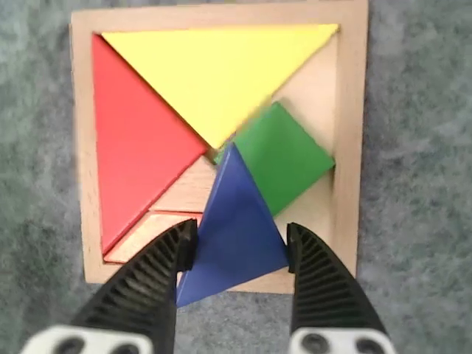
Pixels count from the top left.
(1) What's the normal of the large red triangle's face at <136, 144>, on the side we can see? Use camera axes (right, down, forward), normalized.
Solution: (-0.20, 0.10, -0.98)
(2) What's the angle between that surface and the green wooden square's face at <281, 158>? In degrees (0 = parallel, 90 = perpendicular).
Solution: 5 deg
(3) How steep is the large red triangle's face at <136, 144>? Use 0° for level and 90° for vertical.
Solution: 4 deg
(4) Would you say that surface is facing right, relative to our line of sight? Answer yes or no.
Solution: no
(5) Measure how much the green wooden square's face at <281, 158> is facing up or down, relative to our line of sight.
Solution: 4 deg down
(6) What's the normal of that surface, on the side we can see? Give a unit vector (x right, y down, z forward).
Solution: (-0.12, 0.12, -0.98)
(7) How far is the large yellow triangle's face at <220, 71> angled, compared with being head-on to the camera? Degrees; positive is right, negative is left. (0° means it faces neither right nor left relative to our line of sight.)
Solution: -12
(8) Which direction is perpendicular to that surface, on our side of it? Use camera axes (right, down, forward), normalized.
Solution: (-0.17, 0.11, -0.98)
